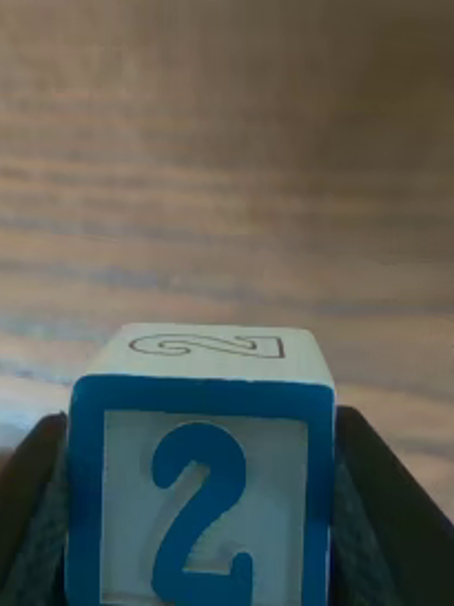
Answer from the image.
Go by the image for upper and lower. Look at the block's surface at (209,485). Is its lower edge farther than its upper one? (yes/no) yes
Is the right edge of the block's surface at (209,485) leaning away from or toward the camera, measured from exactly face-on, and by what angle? 3 degrees toward
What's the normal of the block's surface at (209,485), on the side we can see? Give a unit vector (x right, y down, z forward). (-0.02, 0.09, -1.00)
